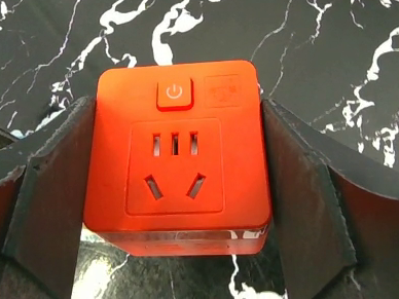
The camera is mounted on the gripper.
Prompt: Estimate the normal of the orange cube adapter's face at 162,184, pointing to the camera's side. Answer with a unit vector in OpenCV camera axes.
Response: (-0.06, -0.32, -0.94)

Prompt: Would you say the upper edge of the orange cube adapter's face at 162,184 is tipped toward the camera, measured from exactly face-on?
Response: no

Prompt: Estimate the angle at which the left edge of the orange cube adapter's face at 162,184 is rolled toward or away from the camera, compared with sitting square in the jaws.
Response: away by 5°

